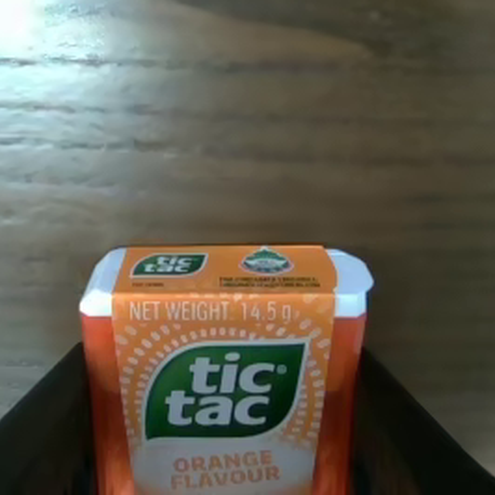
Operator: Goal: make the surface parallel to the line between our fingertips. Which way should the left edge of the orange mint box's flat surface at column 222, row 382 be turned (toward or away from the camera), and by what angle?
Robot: turn it away from the camera by 6 degrees
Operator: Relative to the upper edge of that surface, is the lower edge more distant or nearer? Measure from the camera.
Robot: more distant
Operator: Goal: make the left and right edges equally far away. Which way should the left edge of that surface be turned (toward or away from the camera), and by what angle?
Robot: turn it away from the camera by 4 degrees
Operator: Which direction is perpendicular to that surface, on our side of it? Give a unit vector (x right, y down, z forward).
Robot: (0.10, 0.41, -0.91)
